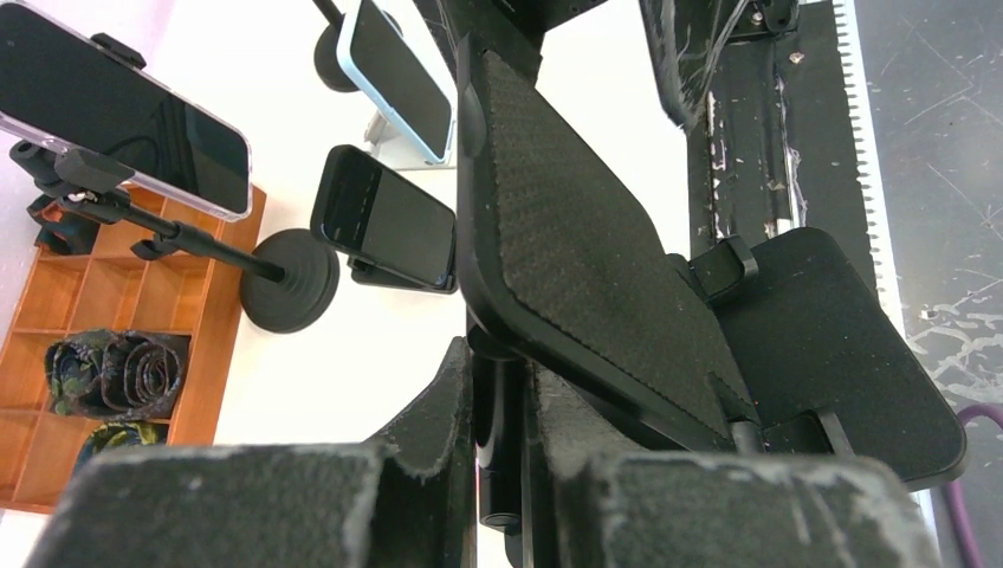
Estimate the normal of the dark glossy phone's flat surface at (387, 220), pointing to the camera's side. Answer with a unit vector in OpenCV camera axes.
(0.86, 0.04, -0.50)
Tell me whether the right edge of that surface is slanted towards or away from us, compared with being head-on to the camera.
Away.
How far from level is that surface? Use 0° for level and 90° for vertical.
78°.
